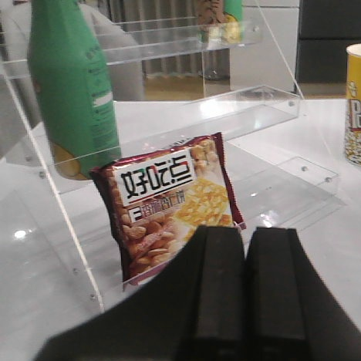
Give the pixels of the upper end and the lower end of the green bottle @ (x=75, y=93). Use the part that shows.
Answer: (x=57, y=0) and (x=92, y=177)
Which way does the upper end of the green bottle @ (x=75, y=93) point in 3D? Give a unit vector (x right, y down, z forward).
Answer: x=-0.09, y=-0.91, z=-0.41
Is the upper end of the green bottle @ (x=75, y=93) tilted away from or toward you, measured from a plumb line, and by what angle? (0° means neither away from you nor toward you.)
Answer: away by 5°
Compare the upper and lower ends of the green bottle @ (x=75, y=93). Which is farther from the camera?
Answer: lower
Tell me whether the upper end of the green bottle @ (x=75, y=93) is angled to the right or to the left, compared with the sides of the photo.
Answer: left
